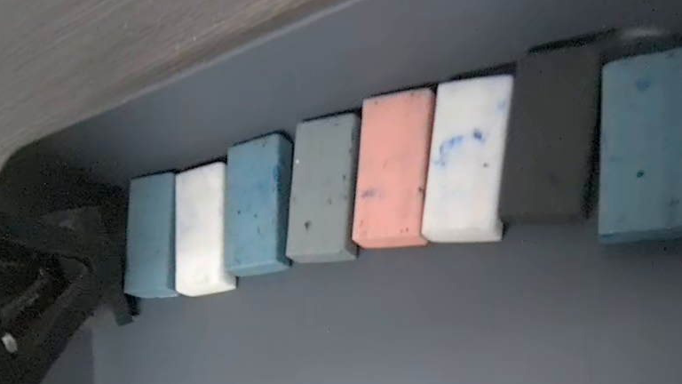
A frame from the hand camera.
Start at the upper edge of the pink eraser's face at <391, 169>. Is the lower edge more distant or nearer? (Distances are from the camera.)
nearer
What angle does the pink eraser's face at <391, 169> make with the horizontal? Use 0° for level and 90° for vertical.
3°
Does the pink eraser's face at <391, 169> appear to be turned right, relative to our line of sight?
nope
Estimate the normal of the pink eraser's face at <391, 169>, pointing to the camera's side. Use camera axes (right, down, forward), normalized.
[-0.51, -0.32, -0.80]
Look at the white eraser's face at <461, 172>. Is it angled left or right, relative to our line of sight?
left
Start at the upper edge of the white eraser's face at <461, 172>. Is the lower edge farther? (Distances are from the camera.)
nope
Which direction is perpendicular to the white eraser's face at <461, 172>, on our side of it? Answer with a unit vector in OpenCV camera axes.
[-0.53, -0.31, -0.79]
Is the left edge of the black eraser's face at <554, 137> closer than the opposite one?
nope
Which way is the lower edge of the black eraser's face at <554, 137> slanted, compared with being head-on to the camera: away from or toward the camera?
toward the camera
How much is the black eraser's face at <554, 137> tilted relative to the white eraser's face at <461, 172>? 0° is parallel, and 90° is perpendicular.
2°
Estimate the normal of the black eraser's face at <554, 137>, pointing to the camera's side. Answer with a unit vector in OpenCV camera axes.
[-0.52, -0.34, -0.79]
